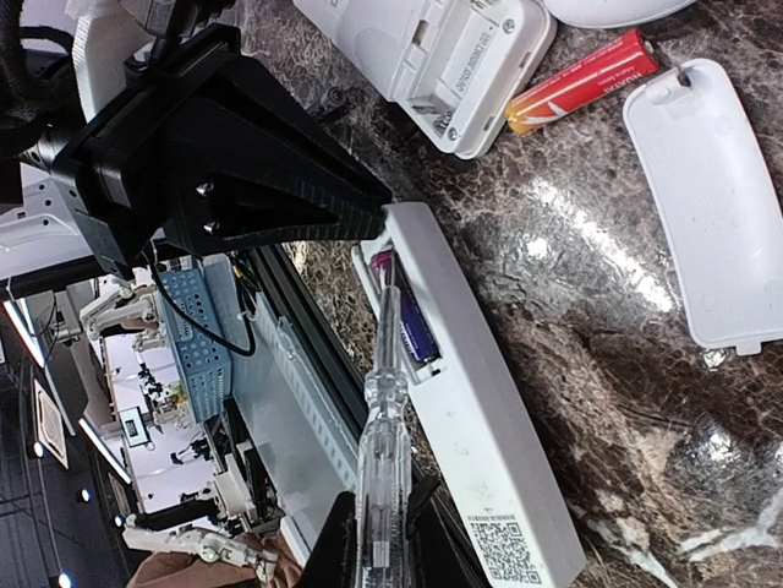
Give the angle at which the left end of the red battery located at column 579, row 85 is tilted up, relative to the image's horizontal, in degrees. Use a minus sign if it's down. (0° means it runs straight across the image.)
-28
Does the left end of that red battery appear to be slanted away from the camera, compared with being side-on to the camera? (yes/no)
Yes.
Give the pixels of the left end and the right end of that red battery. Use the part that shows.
column 509, row 124 and column 650, row 48
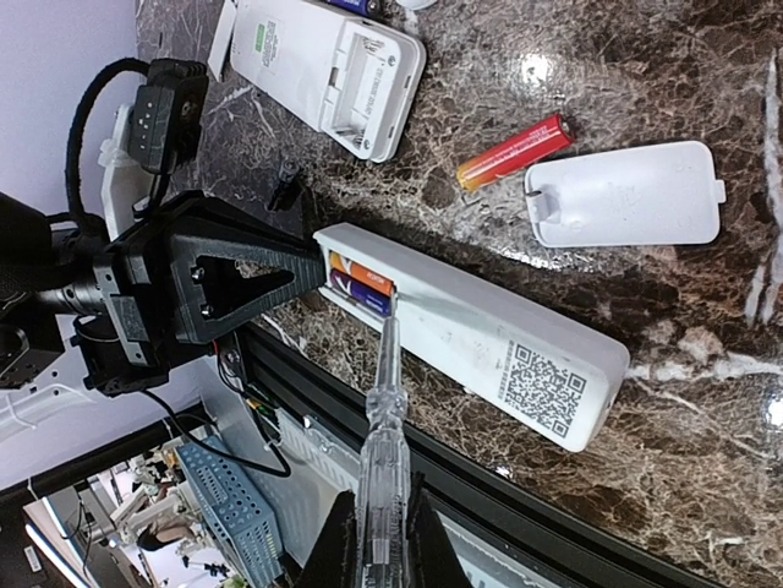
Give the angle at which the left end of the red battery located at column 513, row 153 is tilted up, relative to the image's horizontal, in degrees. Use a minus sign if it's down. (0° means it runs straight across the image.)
-27
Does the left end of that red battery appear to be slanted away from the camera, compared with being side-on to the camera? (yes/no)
Yes.
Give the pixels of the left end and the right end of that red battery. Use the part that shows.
column 459, row 182 and column 568, row 126
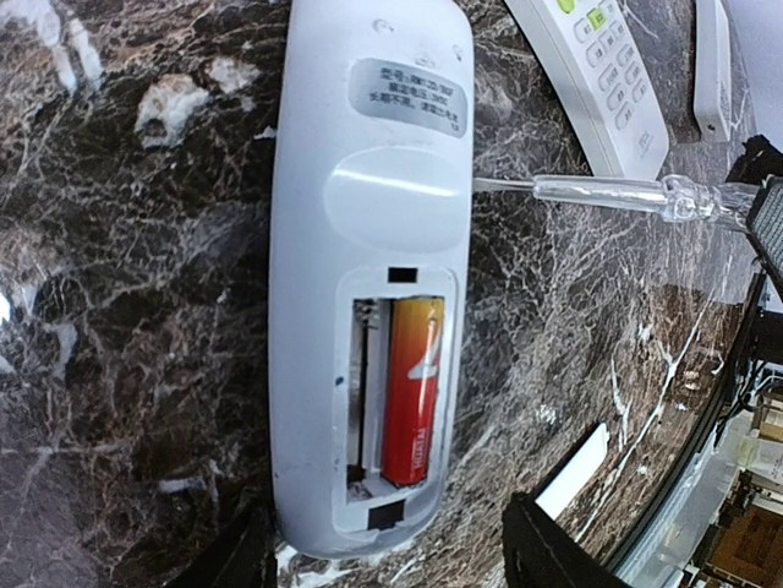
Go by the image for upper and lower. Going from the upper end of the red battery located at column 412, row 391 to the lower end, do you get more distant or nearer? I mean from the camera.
More distant.
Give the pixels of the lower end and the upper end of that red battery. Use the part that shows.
column 402, row 485 and column 421, row 296
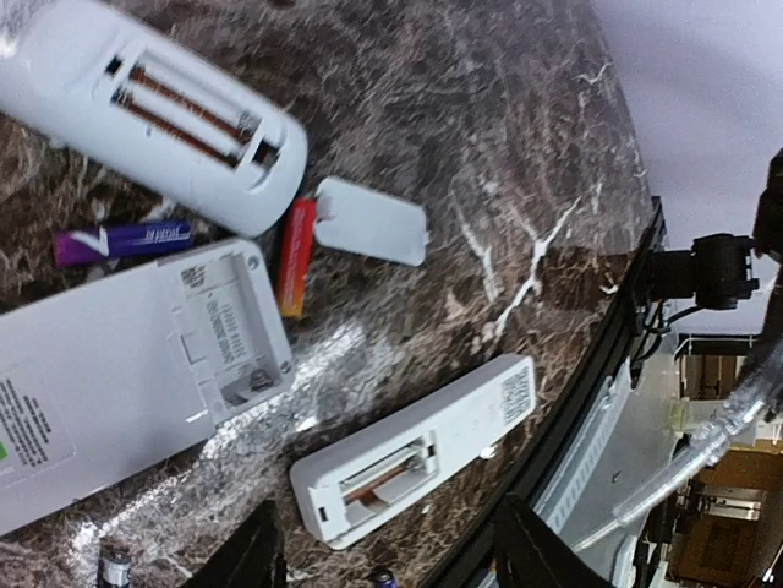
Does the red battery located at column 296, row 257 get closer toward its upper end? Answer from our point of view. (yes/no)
No.
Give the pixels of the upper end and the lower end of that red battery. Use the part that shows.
column 304, row 198 and column 288, row 317
